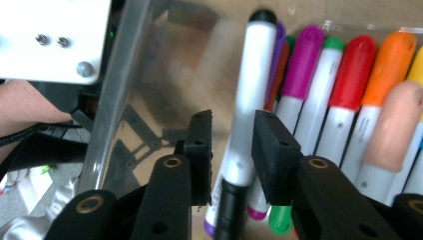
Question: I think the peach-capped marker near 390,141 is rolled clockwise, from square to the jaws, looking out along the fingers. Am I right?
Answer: Yes

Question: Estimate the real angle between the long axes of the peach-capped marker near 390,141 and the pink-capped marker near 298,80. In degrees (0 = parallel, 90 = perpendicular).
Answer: 1°

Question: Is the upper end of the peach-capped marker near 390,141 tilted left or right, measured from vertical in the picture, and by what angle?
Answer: 20° right

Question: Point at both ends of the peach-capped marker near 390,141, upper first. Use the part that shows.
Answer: 413,81 and 370,197

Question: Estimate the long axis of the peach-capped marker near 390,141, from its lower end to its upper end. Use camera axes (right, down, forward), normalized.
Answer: x=0.24, y=-0.96, z=-0.13

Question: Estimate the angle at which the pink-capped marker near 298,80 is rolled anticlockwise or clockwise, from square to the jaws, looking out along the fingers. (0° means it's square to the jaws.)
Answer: 15° clockwise

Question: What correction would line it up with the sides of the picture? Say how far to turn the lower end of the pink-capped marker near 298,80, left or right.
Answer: Turn it 17° right

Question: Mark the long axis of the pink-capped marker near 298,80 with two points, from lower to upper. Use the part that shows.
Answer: 282,129 and 315,25

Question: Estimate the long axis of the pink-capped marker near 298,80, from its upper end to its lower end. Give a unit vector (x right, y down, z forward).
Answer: x=-0.26, y=0.96, z=0.12

